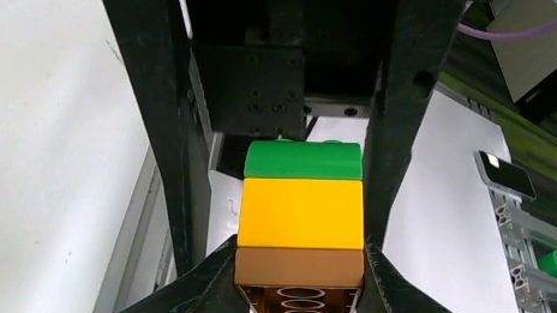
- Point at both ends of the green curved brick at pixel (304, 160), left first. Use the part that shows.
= (245, 158) and (362, 162)
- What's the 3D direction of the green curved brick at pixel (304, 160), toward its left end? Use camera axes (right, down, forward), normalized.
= [-0.99, -0.03, 0.12]
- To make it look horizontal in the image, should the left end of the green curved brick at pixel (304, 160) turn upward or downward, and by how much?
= Turn it 2 deg down
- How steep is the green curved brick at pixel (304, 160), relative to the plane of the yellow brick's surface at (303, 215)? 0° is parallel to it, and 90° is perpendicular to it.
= 1 deg
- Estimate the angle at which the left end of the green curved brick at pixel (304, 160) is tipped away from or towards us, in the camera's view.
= 4 deg away
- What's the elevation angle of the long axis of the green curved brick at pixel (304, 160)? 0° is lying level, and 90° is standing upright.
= 31 deg
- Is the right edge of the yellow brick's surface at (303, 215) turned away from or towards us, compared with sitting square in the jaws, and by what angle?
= 0 deg
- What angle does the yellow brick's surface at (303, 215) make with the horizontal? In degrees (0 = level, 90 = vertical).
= 32 deg
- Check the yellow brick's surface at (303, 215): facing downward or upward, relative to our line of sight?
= Up
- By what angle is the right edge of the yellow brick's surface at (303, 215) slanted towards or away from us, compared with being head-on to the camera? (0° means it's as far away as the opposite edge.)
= 2 deg towards
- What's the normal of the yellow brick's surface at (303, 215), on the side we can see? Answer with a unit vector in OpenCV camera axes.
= [-0.07, -0.52, -0.85]
